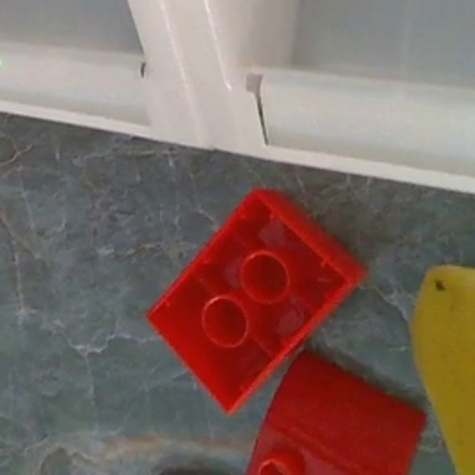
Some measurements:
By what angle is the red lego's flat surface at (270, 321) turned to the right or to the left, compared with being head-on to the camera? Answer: 18 degrees left.
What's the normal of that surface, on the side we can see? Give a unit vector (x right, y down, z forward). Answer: x=-0.34, y=0.01, z=-0.94
